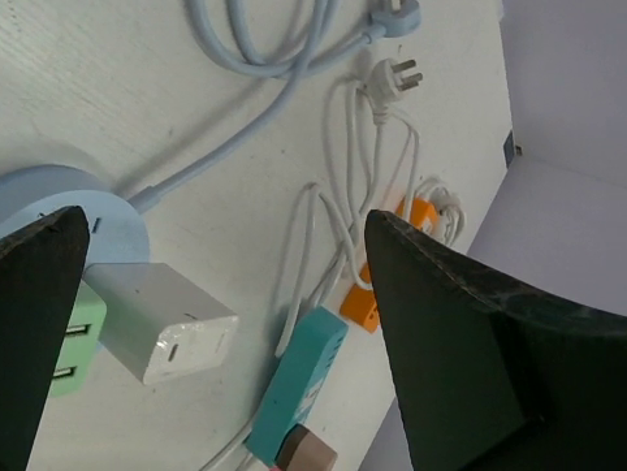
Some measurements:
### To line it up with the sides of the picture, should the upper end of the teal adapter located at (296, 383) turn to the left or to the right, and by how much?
Turn it left by 29 degrees

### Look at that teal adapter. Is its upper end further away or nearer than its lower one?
Nearer

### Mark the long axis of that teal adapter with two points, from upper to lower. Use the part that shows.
(333, 314) and (255, 457)

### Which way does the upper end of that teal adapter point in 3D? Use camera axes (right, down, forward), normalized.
[0.43, -0.84, -0.33]

